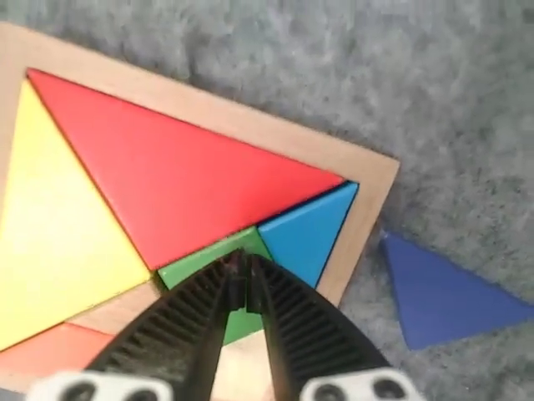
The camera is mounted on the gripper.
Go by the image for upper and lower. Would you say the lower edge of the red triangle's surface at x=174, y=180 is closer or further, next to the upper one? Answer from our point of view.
Further.
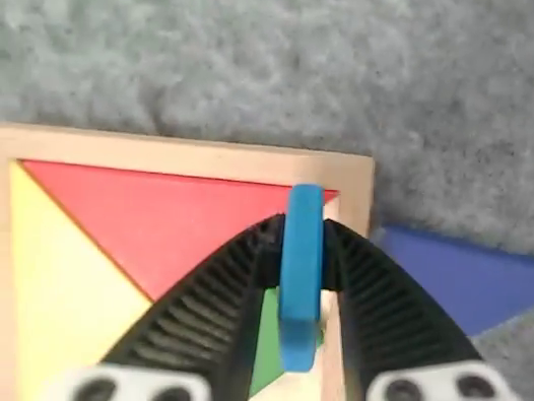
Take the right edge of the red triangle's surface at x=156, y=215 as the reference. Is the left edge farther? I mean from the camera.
Yes.
